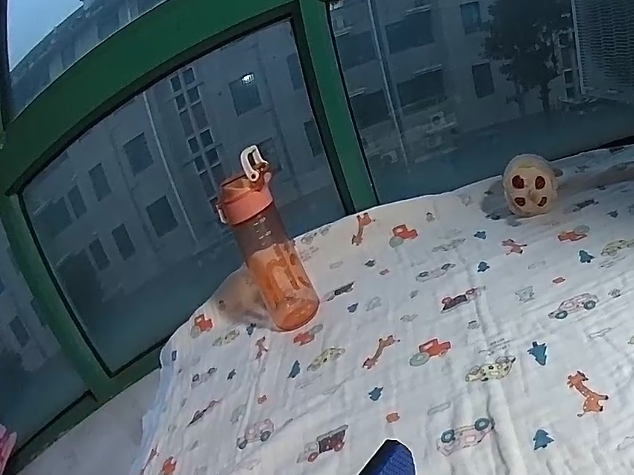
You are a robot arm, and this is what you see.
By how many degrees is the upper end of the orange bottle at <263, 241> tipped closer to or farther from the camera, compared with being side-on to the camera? closer by 17 degrees
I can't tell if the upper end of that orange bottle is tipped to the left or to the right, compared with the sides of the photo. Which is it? left
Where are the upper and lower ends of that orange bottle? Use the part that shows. <231, 155> and <303, 325>
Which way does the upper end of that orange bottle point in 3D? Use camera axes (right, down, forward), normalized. x=-0.38, y=-0.87, z=-0.33
